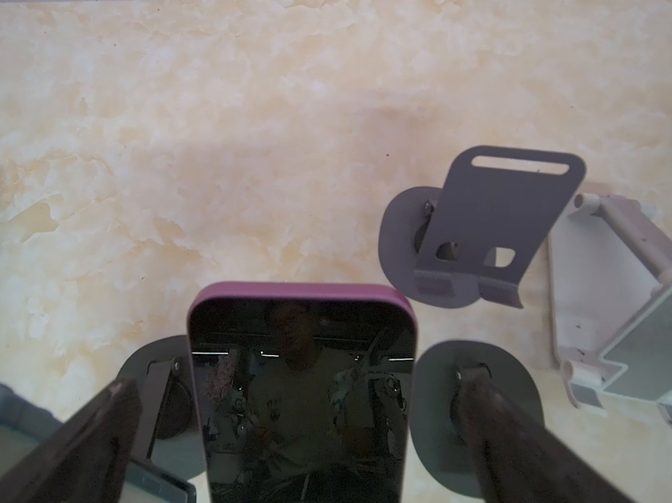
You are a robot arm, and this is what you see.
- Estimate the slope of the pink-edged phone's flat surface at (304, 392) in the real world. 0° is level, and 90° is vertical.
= 36°
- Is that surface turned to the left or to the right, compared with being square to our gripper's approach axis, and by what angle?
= 5° to the left
